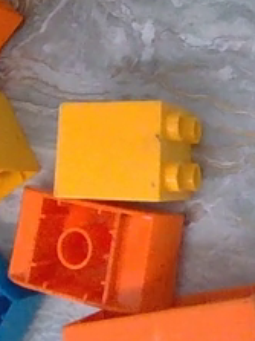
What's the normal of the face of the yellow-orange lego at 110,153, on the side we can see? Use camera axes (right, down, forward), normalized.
[-0.41, -0.01, -0.91]
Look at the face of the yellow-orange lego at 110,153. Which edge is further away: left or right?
Left
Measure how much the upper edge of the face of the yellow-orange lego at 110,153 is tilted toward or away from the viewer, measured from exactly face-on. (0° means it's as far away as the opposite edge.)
2° away
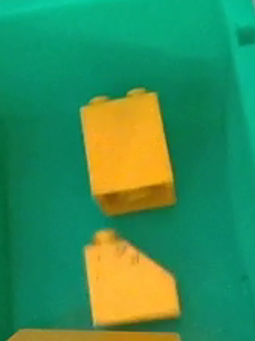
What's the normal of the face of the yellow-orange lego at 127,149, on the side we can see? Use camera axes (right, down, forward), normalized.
[-0.12, -0.32, -0.94]
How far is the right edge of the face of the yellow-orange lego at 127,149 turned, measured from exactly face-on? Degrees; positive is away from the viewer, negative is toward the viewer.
-8
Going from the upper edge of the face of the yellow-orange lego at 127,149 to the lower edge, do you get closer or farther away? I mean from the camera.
Closer
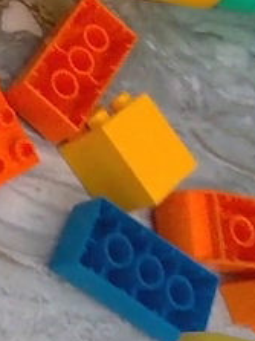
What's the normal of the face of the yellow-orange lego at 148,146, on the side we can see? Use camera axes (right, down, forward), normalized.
[0.63, -0.24, -0.74]
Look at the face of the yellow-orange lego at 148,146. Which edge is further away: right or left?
Right
